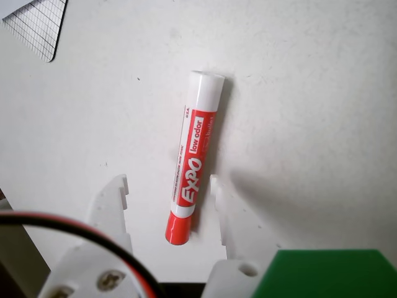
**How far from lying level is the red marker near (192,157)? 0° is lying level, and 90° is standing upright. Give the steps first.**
Ends: lower (175,244); upper (208,72)
Axis, upper to lower (right, down, forward): x=-0.18, y=0.89, z=0.42
Up: x=-0.38, y=0.33, z=-0.87
Result: 0°

